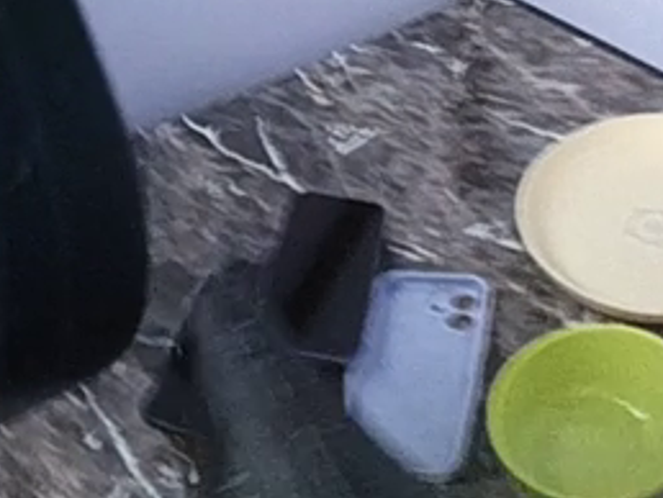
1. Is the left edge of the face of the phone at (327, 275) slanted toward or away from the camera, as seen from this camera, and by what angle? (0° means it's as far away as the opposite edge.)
3° toward
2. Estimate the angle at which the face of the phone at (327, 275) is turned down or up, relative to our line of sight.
44° up
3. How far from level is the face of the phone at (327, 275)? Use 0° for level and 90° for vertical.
6°
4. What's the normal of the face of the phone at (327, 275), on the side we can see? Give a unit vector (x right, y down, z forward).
[0.03, -0.72, -0.70]
